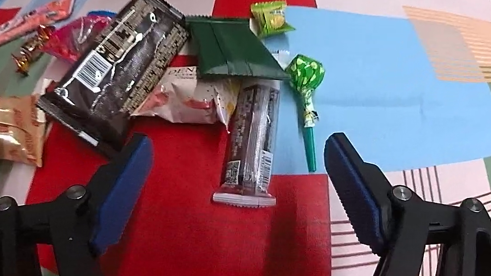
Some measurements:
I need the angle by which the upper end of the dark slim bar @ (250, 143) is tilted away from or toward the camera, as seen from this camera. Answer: 24° away from the camera
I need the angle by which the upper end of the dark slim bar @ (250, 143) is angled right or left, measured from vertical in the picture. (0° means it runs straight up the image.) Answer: 8° right
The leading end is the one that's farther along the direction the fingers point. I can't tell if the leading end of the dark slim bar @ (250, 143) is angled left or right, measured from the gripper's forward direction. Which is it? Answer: right
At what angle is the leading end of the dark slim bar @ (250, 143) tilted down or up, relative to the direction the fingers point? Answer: 36° up
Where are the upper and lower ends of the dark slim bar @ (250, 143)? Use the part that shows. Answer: (259, 78) and (241, 207)
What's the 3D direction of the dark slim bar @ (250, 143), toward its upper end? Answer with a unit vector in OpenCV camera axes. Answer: [0.13, -0.91, 0.40]
